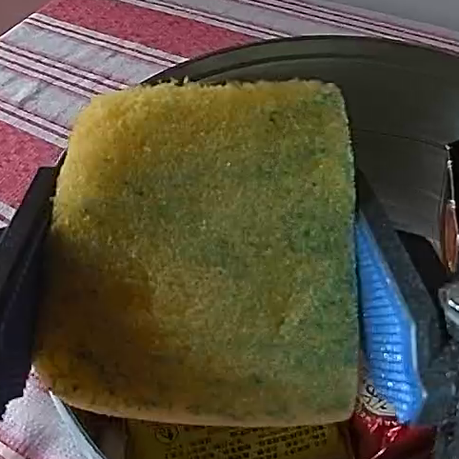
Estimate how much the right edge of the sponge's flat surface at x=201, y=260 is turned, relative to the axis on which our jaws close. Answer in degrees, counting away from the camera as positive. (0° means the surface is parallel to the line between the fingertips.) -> -2
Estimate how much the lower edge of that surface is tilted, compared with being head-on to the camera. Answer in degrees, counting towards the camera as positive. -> 16
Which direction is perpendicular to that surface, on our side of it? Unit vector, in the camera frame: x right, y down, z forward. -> x=0.03, y=-0.32, z=-0.95
